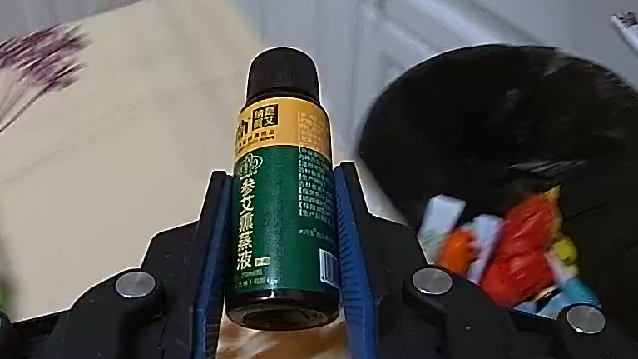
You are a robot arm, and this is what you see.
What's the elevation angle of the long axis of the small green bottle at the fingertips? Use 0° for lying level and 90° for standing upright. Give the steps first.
Ends: upper 283,47; lower 287,329
Axis, lower to upper (right, down, forward): x=-0.05, y=-0.82, z=0.57
Up: x=0.03, y=-0.60, z=-0.80
Result: 2 deg
